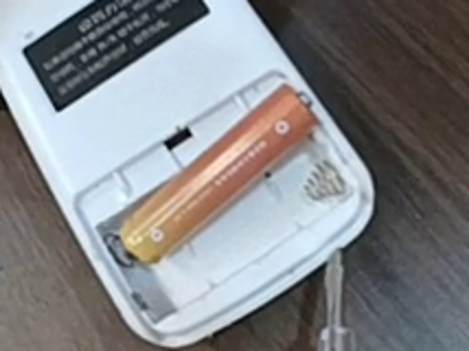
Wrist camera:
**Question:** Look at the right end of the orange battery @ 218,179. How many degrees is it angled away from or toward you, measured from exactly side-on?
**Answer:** Toward by 3 degrees

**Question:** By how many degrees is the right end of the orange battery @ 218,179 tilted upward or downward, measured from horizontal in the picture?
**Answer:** Up by 40 degrees

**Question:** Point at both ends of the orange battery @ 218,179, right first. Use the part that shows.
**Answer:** 308,105 and 129,253

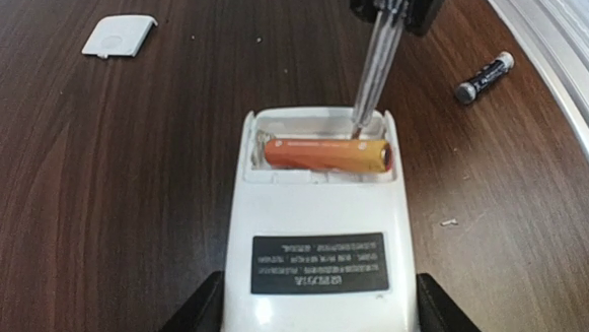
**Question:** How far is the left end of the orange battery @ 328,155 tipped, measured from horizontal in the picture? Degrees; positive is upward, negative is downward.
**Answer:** 4

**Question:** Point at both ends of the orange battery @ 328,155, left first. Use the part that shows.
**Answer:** 264,150 and 392,158

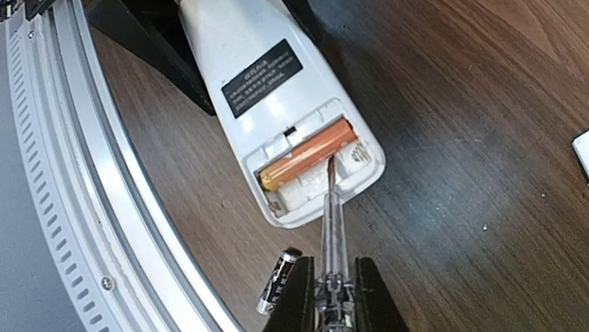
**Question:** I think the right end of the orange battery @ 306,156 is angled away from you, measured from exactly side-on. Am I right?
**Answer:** No

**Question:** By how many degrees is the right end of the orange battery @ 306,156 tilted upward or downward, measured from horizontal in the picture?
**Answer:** Up by 33 degrees

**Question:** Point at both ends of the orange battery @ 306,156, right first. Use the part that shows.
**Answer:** 350,127 and 261,184

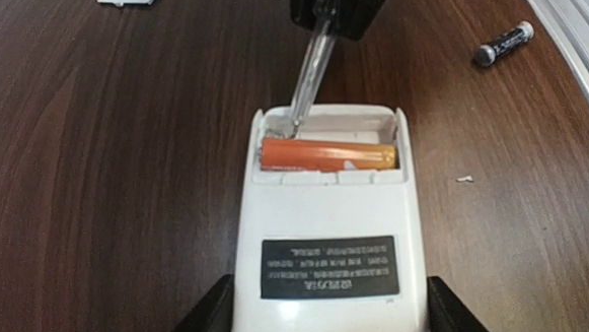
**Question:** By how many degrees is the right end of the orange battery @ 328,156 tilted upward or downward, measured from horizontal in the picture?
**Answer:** Down by 1 degree

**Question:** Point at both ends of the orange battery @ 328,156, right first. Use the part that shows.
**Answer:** 395,156 and 260,155

